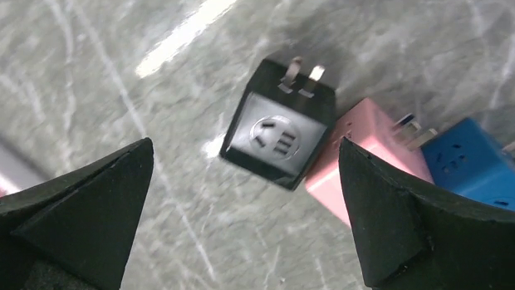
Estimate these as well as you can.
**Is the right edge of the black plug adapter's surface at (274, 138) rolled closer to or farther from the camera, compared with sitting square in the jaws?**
closer

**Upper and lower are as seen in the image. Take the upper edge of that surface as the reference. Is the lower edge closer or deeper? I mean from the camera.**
deeper

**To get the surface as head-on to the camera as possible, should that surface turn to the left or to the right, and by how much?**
turn it right by 13°

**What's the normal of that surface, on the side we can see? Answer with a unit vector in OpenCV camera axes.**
(-0.24, 0.53, -0.81)

